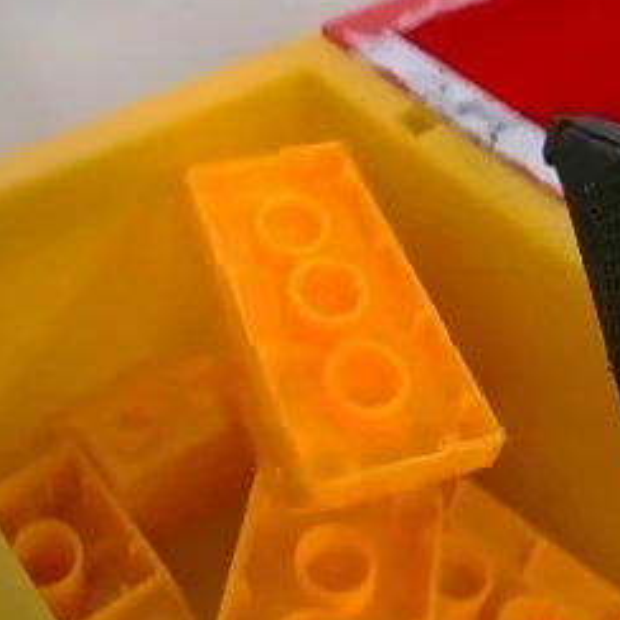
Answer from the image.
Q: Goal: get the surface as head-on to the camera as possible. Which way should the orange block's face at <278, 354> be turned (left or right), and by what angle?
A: turn it left by 7 degrees
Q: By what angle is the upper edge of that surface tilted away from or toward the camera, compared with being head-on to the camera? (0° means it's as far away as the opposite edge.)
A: away by 34 degrees
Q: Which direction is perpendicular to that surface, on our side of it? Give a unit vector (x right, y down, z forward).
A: (0.12, -0.59, -0.80)
